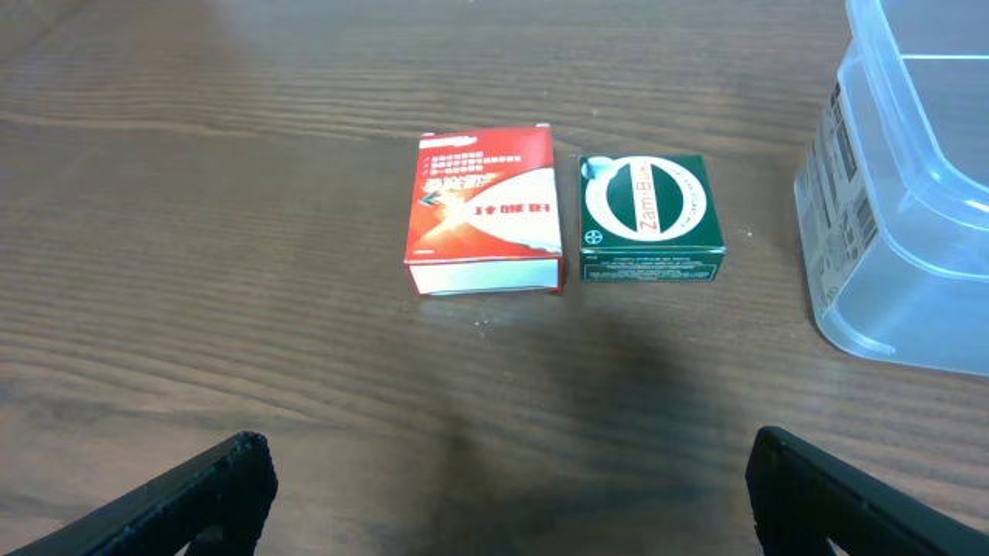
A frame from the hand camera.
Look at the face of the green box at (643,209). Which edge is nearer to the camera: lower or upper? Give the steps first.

Normal (right, down, forward): [-0.12, -0.55, -0.83]
Result: Lower

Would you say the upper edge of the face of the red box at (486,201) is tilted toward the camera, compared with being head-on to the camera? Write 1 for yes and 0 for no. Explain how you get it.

Normal (right, down, forward): [-0.10, -0.54, -0.83]
Result: 0

